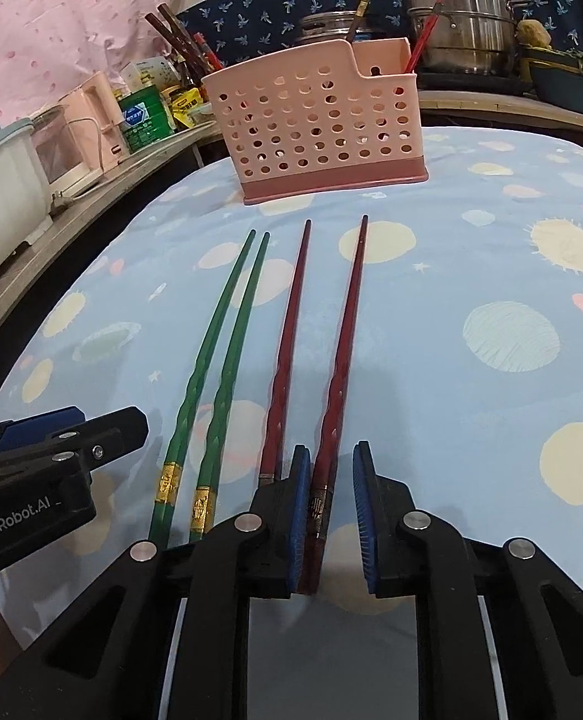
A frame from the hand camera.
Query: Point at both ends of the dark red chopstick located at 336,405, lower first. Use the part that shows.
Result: 305,593 and 364,215
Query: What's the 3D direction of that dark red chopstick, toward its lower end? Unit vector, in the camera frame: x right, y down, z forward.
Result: [-0.21, 0.77, -0.60]
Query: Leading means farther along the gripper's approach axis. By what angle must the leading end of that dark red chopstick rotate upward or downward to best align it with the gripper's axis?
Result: Turn it down by 39 degrees
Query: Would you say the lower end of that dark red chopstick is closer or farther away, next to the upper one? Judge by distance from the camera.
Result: Closer
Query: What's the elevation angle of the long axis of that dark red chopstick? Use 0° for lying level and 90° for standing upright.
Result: 0 degrees
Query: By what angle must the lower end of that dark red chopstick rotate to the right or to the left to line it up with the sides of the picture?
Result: Turn it right by 9 degrees
